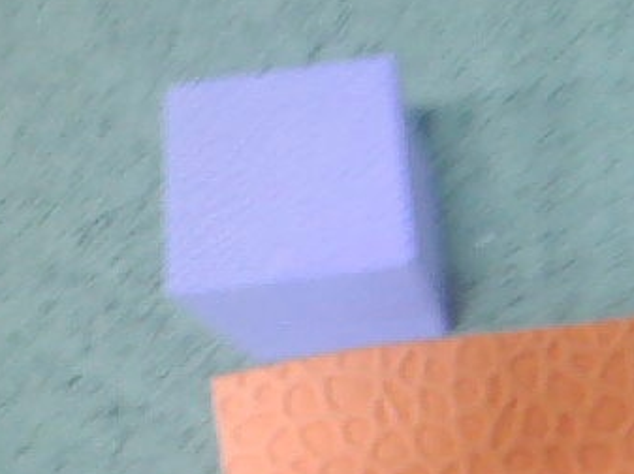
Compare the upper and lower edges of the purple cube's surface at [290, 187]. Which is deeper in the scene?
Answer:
upper
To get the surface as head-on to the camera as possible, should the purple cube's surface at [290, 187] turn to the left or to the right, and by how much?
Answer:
turn it right by 20 degrees
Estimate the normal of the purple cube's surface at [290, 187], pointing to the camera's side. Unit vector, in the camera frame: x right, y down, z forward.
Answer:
x=-0.28, y=-0.42, z=-0.86
